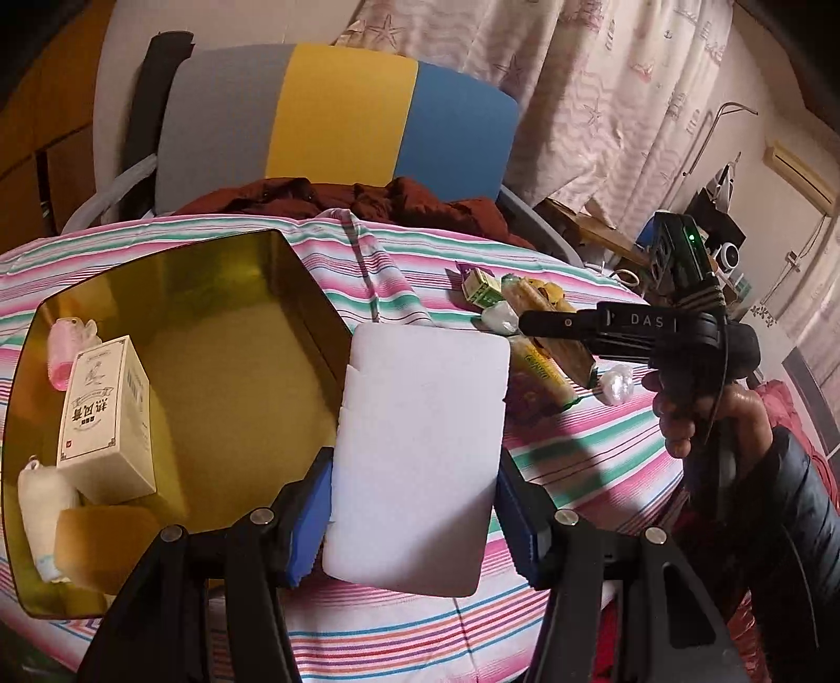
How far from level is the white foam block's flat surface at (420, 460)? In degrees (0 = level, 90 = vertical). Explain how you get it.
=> Normal (right, down, forward): x=-0.02, y=-0.30, z=-0.95
Up: x=0.29, y=-0.70, z=-0.65
Result: 34 deg
